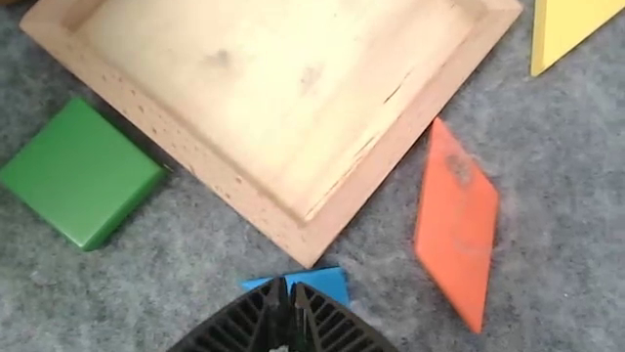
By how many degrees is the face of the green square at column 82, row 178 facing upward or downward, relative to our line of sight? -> 10 deg up
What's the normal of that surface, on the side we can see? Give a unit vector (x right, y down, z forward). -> [0.10, -0.18, -0.98]
